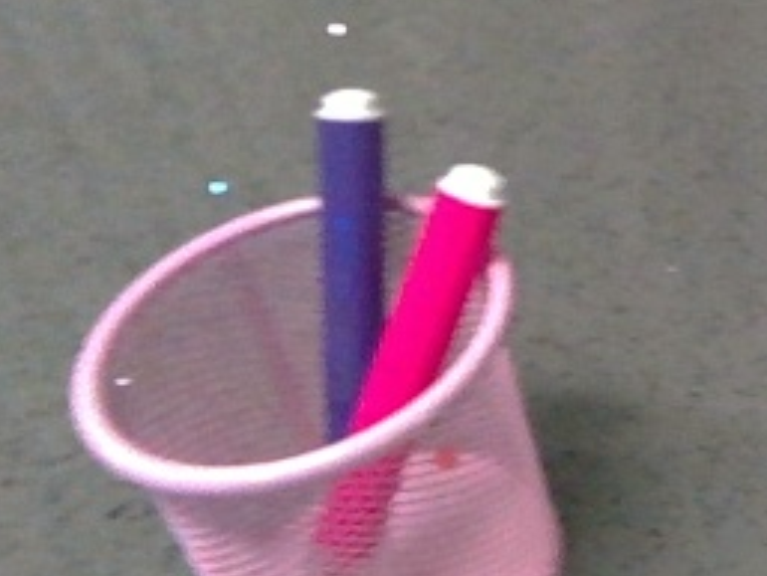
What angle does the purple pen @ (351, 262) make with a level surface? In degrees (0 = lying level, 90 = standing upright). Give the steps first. Ends: upper (354, 90); lower (348, 439)
Axis, lower to upper (right, down, forward): (0.00, -0.98, -0.20)
Up: (-0.23, -0.75, -0.62)
Result: 59°.
